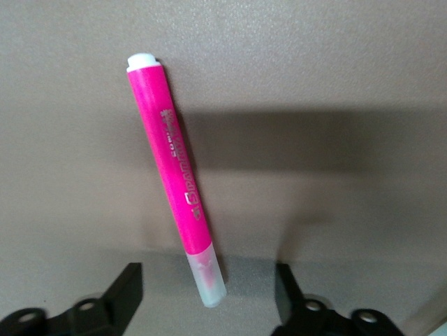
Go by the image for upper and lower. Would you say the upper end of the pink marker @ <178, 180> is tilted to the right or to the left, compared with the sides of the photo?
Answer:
Left
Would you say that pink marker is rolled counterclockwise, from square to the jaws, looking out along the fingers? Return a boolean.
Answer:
True
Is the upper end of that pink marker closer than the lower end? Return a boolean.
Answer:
True
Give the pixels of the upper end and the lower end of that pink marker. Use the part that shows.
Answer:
<140, 52> and <217, 306>
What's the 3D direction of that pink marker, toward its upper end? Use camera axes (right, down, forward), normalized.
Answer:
x=-0.22, y=-0.92, z=-0.31
